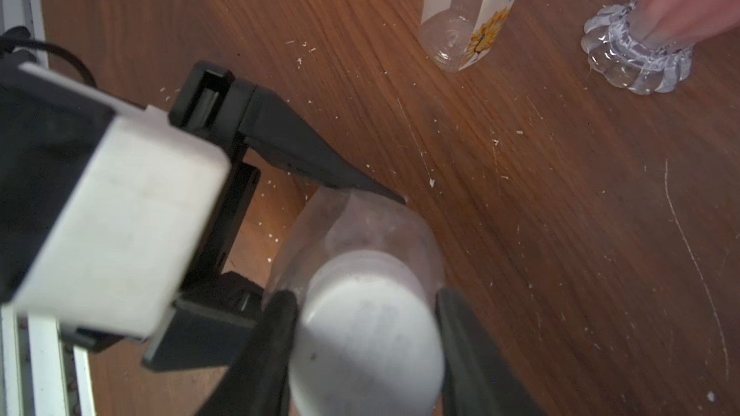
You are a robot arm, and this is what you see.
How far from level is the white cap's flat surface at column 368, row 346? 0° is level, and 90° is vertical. 21°
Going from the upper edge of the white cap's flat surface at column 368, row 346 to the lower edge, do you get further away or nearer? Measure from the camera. Further away
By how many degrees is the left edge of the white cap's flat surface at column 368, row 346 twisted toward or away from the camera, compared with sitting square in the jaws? 4° toward
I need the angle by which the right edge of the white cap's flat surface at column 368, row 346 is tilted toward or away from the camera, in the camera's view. 6° away
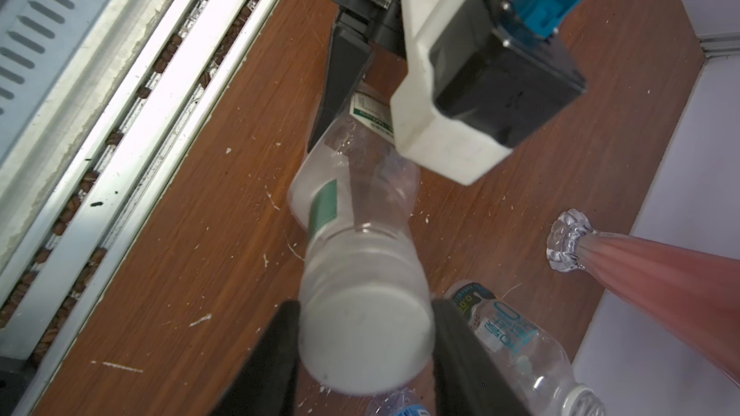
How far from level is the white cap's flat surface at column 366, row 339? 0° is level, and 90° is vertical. 24°
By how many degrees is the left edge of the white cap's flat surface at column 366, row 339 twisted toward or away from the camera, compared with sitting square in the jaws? 3° toward
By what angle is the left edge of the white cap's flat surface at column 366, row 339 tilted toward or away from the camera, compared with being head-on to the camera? 5° toward
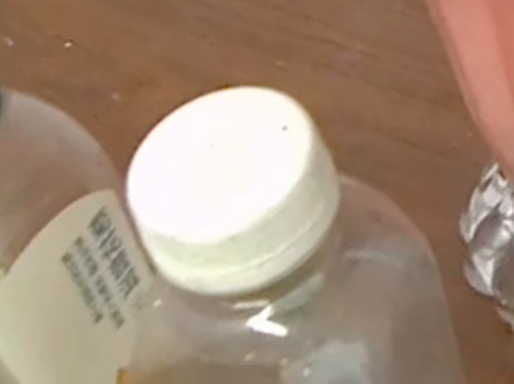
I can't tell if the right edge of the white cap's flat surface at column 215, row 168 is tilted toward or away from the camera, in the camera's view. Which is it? Toward
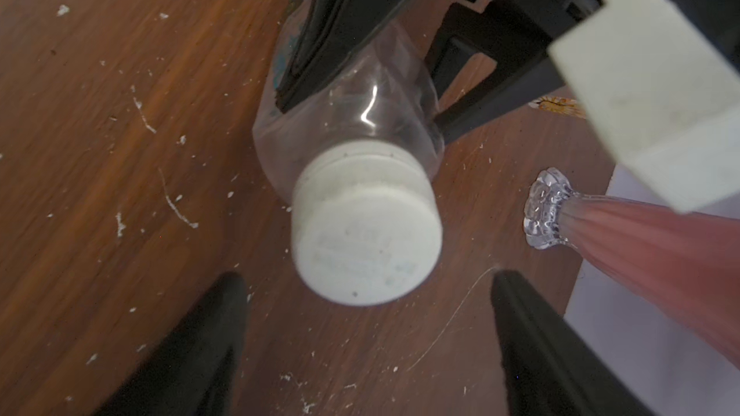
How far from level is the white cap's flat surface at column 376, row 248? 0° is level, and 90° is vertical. 36°
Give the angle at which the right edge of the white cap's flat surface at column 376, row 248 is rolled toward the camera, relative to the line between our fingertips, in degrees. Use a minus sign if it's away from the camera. -5
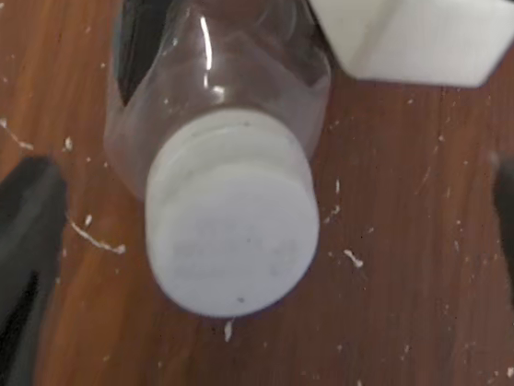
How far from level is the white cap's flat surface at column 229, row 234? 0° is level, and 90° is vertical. 31°
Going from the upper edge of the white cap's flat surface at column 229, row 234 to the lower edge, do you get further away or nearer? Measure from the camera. Further away
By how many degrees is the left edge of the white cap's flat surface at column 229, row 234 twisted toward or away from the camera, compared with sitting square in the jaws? 9° toward
